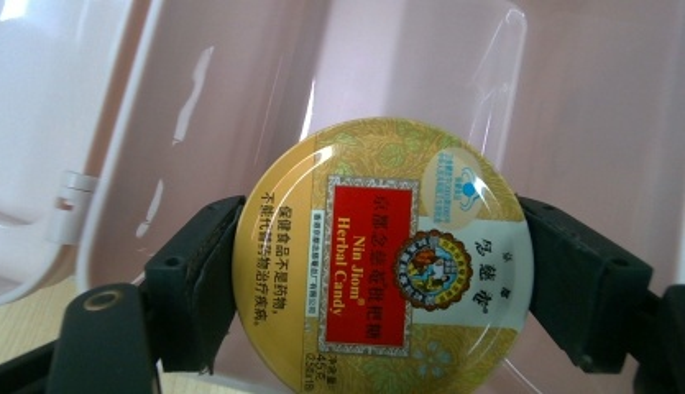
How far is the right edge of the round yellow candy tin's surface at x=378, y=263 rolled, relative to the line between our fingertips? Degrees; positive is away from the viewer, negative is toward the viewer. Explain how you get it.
Normal (right, down, forward): [-0.02, -0.05, -1.00]
Line between the fingertips: [1.00, 0.00, 0.02]
Result: -2
